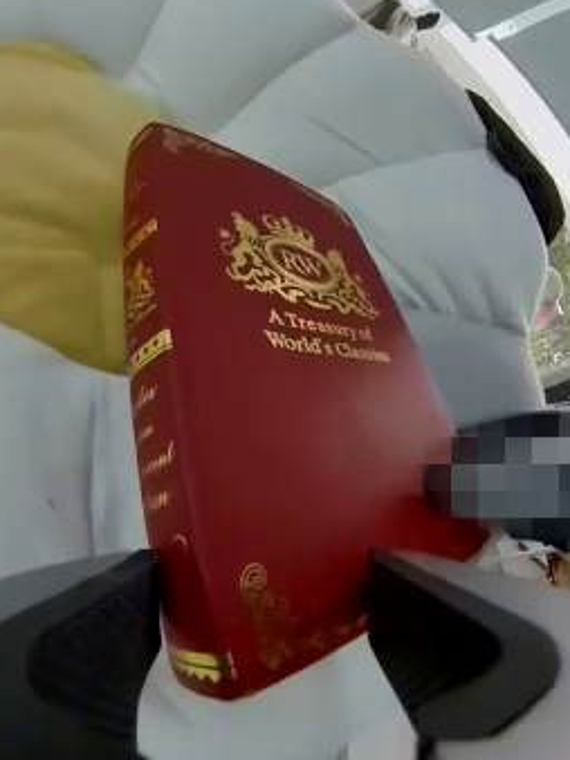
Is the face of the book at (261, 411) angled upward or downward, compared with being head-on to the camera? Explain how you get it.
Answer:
Normal (right, down, forward): [0.57, -0.45, -0.69]
Result: up
